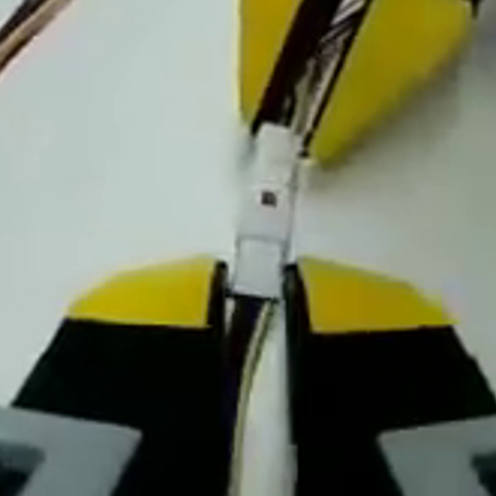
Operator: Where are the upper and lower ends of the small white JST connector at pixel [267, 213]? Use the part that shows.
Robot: [280, 129] and [253, 297]
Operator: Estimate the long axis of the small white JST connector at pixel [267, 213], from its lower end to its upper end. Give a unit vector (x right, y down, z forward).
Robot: [0.16, -0.91, 0.39]
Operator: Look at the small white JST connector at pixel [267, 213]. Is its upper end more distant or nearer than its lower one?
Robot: more distant
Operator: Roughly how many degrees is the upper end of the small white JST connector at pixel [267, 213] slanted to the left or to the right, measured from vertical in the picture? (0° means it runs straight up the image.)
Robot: right by 9 degrees
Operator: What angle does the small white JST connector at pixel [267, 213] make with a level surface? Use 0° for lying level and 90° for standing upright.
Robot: 4 degrees
